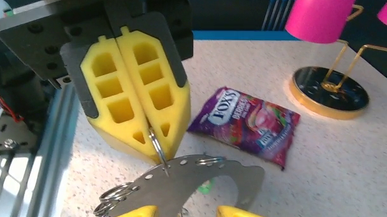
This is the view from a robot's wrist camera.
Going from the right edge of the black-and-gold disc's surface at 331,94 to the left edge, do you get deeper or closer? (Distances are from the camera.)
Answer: Closer.
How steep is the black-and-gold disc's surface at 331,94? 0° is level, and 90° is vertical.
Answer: 1 deg.
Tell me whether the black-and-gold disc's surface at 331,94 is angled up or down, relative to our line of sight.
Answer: Up.
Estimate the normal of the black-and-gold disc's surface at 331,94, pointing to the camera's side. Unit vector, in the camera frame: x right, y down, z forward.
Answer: [0.10, -0.73, -0.67]
